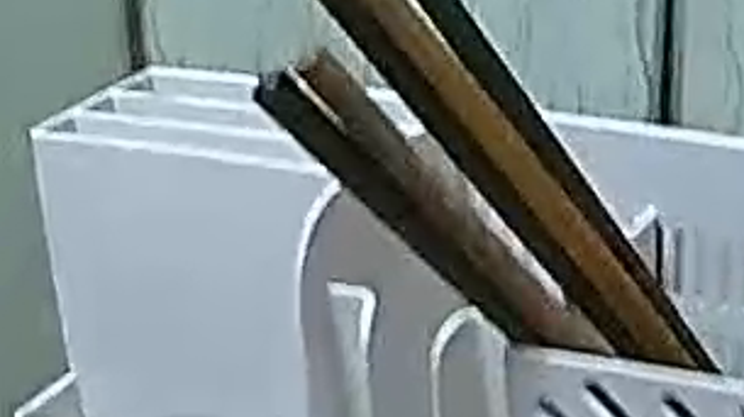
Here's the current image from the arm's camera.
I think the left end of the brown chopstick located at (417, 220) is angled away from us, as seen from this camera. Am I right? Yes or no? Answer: No.
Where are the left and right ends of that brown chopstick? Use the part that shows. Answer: (256, 80) and (580, 360)
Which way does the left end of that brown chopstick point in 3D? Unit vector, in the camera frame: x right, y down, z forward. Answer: (-0.69, -0.59, -0.42)
